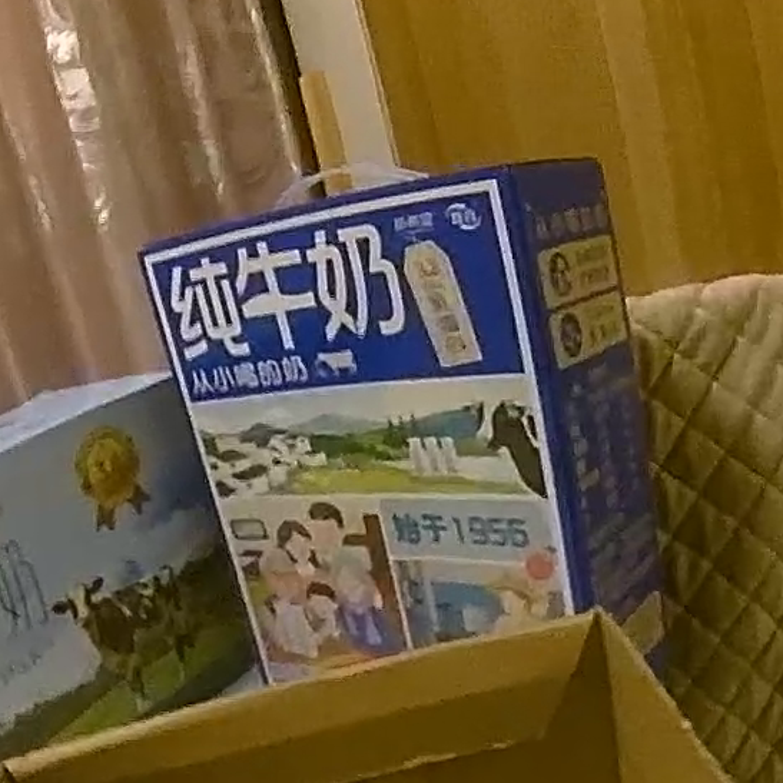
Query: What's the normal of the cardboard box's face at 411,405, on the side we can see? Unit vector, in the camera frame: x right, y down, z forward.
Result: x=-0.55, y=0.27, z=-0.79
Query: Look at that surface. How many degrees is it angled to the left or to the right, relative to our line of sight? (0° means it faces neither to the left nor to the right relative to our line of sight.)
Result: 34° left.
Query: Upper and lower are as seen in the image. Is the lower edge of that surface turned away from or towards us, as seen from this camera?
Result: Away.
